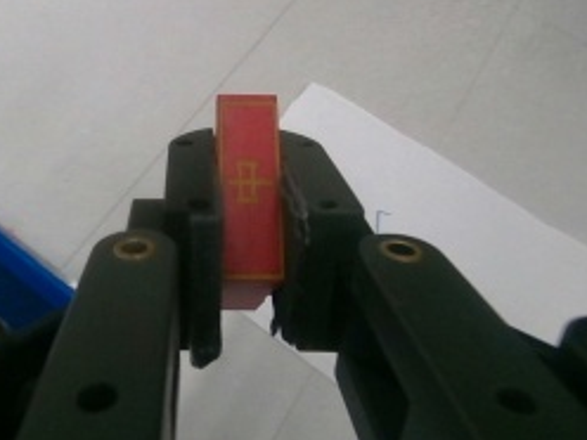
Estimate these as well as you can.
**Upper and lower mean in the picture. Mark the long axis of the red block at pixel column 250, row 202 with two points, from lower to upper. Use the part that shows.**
column 257, row 308 and column 242, row 94

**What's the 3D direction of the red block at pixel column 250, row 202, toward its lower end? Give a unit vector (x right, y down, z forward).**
x=0.08, y=0.98, z=-0.18

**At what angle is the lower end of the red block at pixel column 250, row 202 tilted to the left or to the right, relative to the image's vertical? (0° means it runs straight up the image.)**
Right by 4 degrees.

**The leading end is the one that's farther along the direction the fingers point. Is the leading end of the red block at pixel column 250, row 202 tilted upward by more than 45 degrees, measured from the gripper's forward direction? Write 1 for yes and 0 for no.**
1

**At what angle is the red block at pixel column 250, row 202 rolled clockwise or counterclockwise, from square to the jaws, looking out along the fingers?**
CCW by 3 degrees.

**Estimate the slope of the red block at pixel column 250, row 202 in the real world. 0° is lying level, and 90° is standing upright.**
13 degrees.

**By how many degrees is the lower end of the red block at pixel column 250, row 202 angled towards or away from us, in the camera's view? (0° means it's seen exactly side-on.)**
Towards by 13 degrees.

